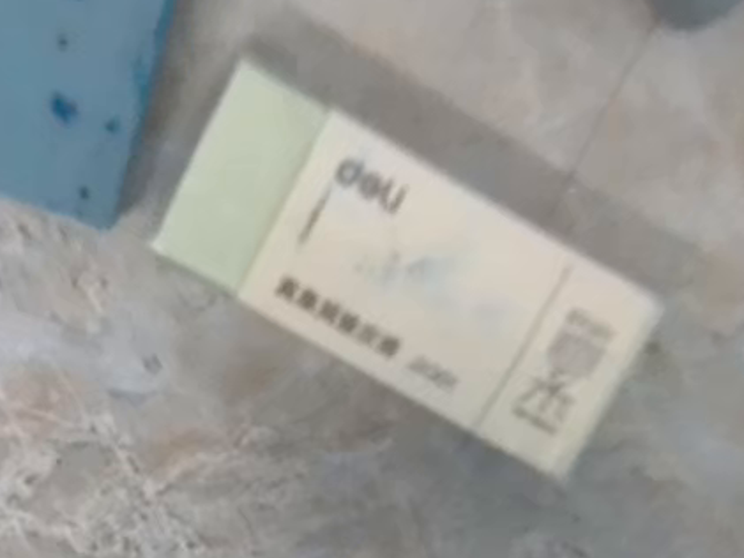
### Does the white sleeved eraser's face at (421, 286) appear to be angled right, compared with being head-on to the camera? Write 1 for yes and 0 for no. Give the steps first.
Normal (right, down, forward): [0.10, 0.14, -0.98]
Result: 1

